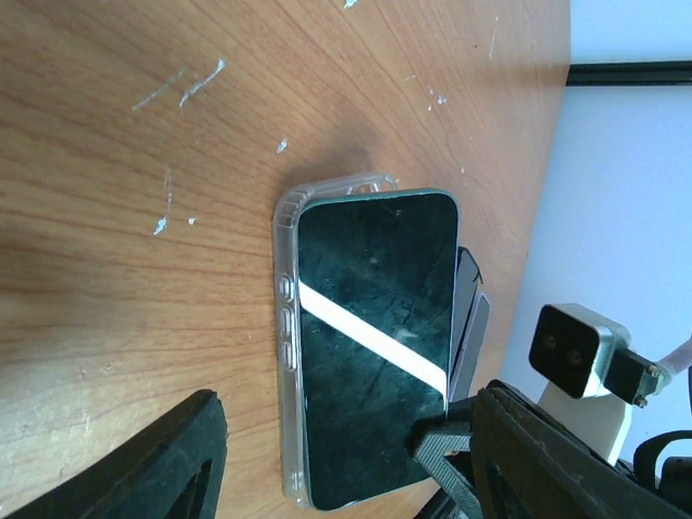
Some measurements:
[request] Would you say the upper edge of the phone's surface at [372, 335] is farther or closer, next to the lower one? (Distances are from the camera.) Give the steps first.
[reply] Normal (right, down, forward): (0.39, 0.29, -0.88)
Result: Closer
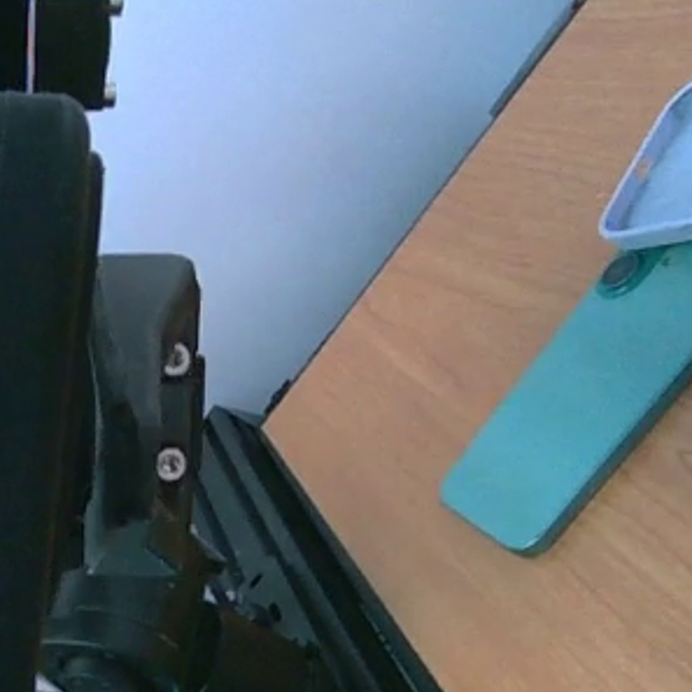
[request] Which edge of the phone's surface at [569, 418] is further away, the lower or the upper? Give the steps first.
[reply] Normal (right, down, forward): (-0.75, -0.47, -0.47)
Result: The upper edge
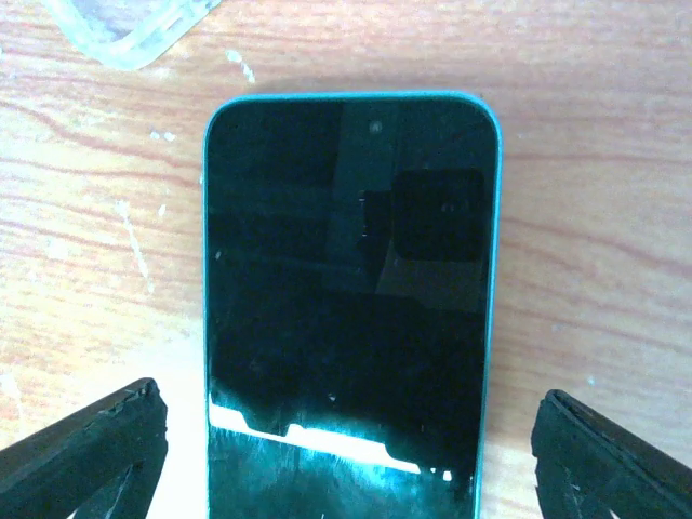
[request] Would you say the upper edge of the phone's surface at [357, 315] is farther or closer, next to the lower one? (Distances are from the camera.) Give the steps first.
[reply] Normal (right, down, forward): (-0.16, 0.10, -0.98)
Result: Closer
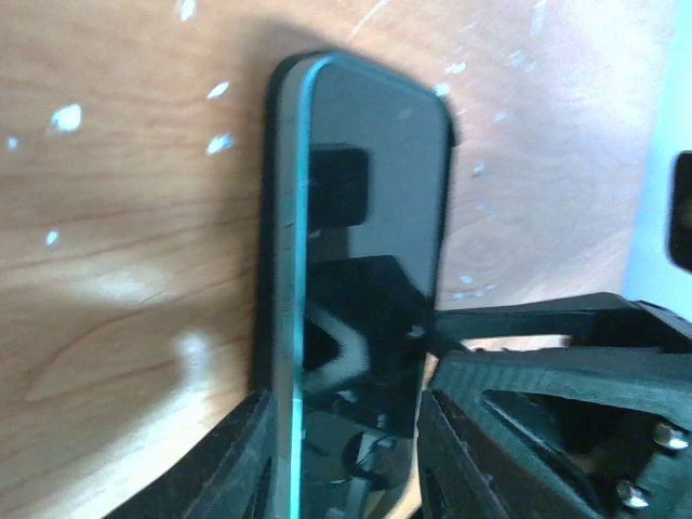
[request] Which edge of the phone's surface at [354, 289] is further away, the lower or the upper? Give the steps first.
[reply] Normal (right, down, forward): (0.73, 0.18, -0.66)
Result: The lower edge
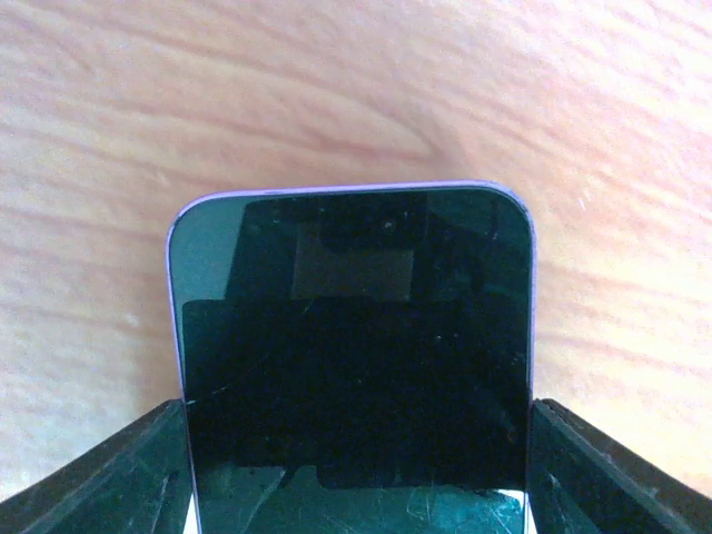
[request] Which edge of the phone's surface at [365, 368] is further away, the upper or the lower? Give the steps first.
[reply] Normal (right, down, forward): (0.02, 0.13, -0.99)
Result: The lower edge
